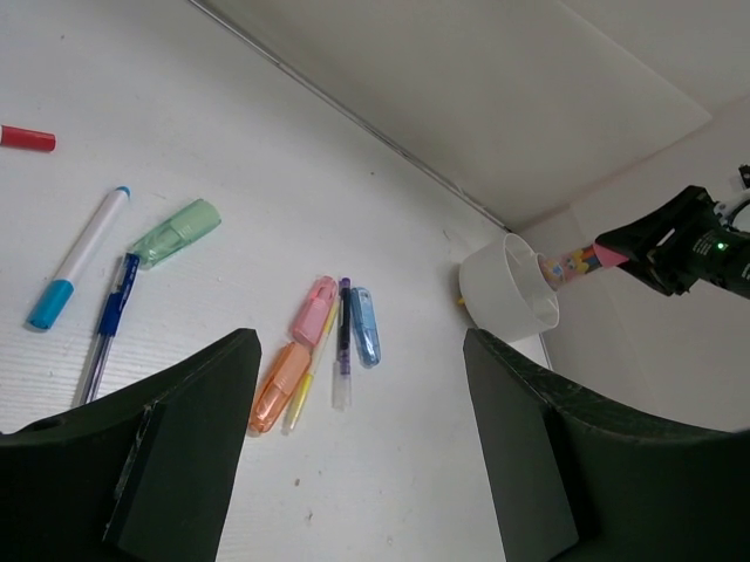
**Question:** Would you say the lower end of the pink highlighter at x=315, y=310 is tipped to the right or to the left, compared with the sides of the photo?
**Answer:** left

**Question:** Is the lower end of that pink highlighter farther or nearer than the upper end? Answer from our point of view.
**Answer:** nearer

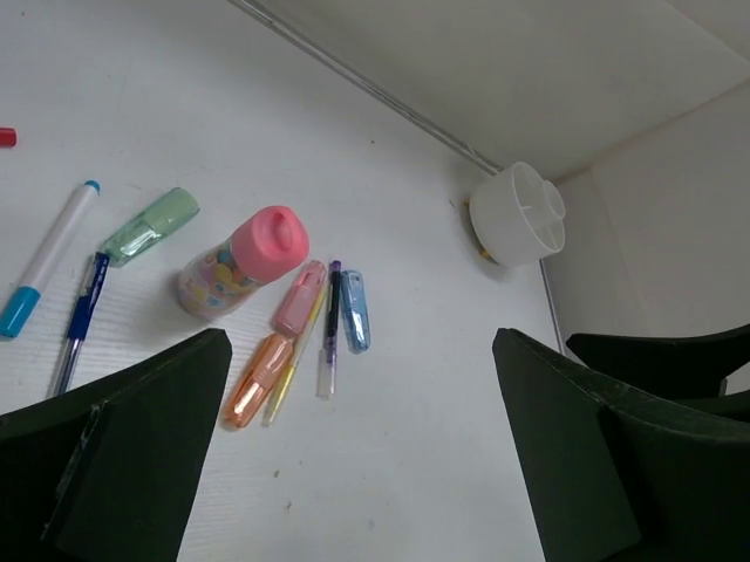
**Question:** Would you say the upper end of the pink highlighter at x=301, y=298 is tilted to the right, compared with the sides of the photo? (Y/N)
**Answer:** Y

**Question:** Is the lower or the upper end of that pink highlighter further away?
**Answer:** upper

